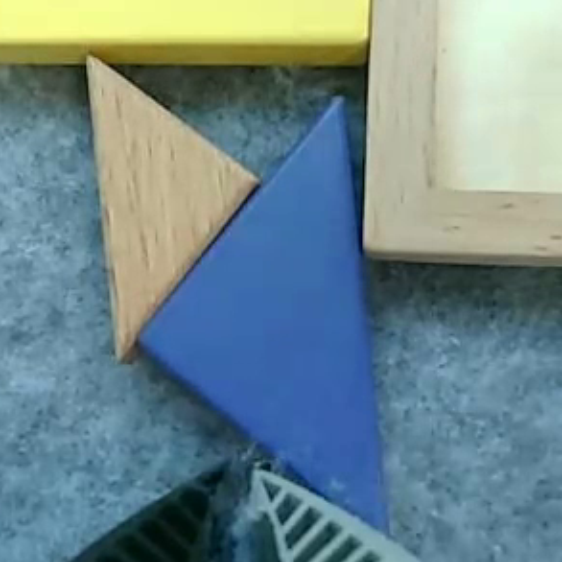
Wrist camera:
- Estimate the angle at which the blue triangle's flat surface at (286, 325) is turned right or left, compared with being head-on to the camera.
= 4 degrees left
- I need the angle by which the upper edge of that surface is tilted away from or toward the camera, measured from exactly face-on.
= 7 degrees away
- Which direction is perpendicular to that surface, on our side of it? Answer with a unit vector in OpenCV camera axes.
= x=-0.08, y=-0.17, z=-0.98
